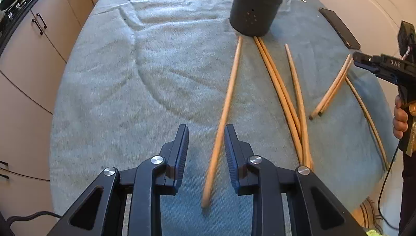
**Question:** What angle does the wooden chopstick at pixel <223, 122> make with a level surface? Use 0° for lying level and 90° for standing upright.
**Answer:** 0°.

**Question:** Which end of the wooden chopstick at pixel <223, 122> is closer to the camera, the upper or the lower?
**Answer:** Lower.

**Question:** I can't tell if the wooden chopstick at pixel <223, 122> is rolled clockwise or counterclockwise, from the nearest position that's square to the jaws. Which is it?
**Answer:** Clockwise.

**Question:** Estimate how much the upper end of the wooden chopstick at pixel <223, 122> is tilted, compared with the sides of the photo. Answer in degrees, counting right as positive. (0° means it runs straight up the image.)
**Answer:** 13

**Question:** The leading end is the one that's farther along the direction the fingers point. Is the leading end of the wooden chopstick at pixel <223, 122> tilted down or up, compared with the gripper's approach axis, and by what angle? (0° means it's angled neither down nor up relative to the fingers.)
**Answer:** 44° up.

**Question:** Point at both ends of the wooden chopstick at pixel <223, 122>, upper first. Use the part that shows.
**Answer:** <240, 35> and <201, 207>

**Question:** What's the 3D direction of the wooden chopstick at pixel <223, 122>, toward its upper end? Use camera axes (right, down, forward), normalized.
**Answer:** [0.24, -0.91, 0.34]

